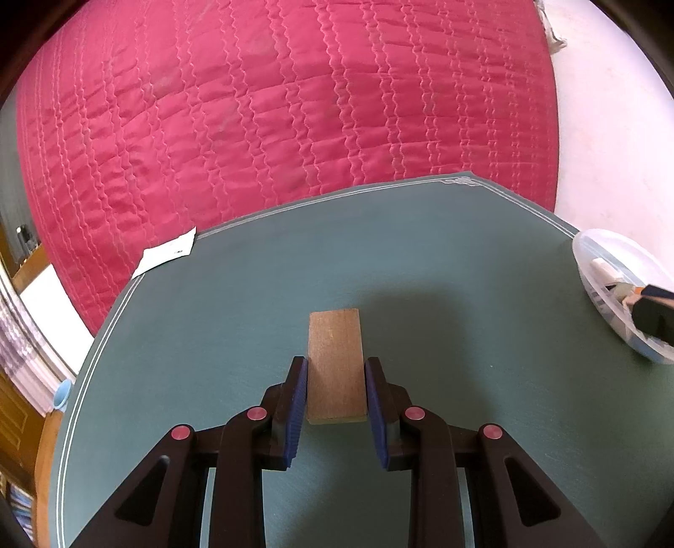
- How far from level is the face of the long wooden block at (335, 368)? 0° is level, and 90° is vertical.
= 12°
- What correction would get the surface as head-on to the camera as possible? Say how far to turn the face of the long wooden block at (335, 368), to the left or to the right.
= Turn it right by 5°
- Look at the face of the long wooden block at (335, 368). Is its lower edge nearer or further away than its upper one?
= Nearer
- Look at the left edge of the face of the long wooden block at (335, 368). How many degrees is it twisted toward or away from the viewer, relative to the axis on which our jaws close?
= Away by 5°
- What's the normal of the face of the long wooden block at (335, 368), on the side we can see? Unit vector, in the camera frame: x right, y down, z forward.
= (-0.08, -0.69, -0.72)
